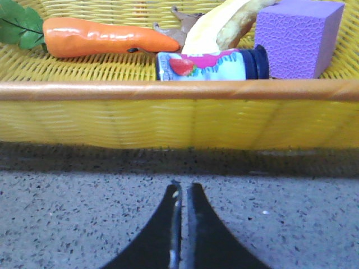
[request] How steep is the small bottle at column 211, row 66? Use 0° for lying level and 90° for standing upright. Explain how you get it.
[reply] Ends: right column 269, row 64; left column 156, row 68
Axis, left to right (right, down, forward): x=1.00, y=-0.04, z=0.04
Up: x=0.00, y=-0.75, z=-0.66
Result: 0 degrees
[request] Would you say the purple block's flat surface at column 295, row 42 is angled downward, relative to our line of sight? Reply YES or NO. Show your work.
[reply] Normal (right, down, forward): x=-0.60, y=0.48, z=-0.64
Result: YES
